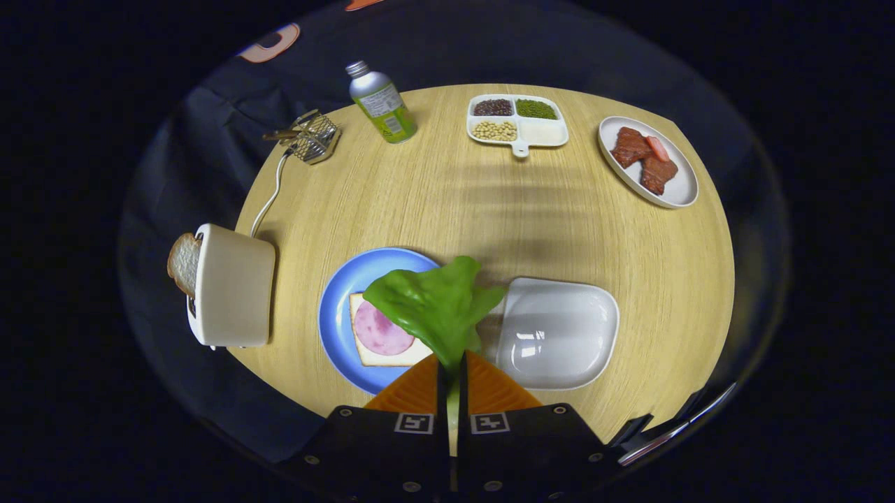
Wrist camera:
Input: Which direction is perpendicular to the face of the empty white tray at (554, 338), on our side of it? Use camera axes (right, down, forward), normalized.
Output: x=-0.24, y=-0.22, z=-0.95
